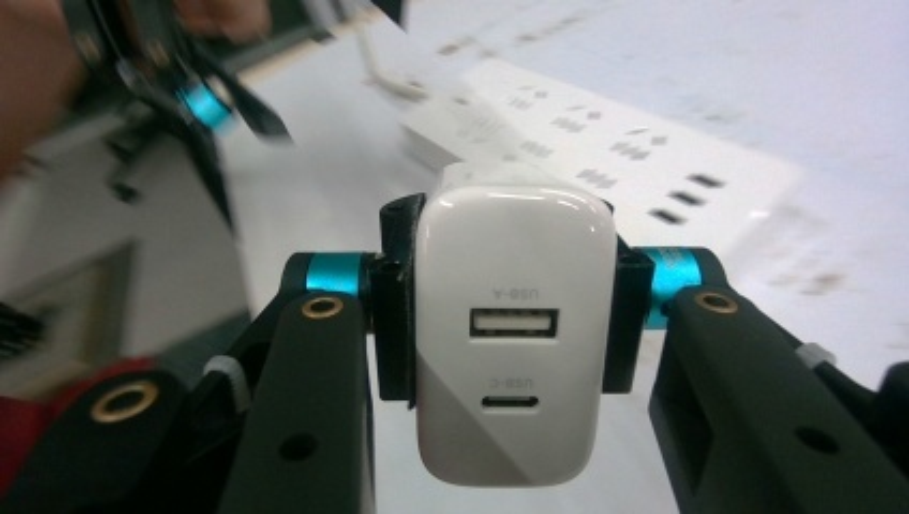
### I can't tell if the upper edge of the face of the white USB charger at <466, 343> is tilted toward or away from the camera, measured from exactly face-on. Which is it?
toward

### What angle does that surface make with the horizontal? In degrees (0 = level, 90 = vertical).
56°

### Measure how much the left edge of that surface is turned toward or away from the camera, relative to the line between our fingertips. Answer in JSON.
{"direction": "away", "degrees": 2}

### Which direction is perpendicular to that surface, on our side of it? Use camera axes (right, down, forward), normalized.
(-0.03, 0.25, -0.97)

